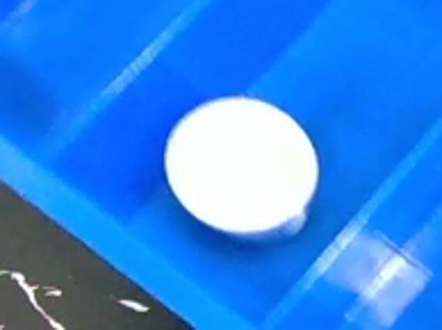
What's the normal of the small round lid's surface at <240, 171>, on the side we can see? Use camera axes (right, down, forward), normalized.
(-0.22, -0.29, -0.93)

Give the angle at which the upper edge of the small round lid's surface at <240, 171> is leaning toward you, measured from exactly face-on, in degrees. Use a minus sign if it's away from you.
-17

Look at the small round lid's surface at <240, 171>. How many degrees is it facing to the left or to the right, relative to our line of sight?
To the left by 12 degrees.

